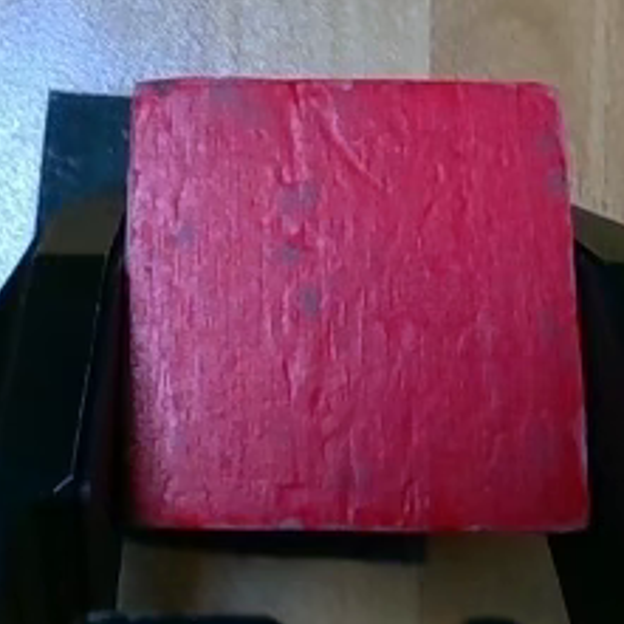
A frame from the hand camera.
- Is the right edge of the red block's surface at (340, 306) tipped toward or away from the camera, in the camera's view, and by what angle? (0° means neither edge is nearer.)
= away by 5 deg
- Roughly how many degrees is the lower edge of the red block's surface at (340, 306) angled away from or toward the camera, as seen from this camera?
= toward by 9 deg
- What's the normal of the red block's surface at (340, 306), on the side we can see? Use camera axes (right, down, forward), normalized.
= [0.06, -0.16, -0.99]
